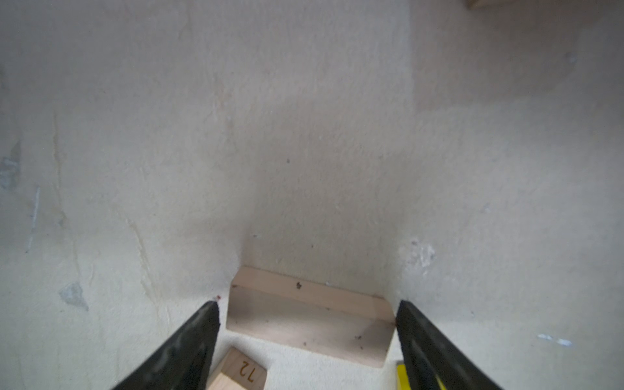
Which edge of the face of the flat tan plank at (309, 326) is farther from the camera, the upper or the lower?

lower

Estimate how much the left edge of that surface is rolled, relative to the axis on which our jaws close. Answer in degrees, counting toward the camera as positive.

-5

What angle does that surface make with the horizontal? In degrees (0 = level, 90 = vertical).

2 deg

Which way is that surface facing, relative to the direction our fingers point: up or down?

up

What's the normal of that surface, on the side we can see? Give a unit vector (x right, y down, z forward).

x=-0.06, y=0.21, z=-0.98

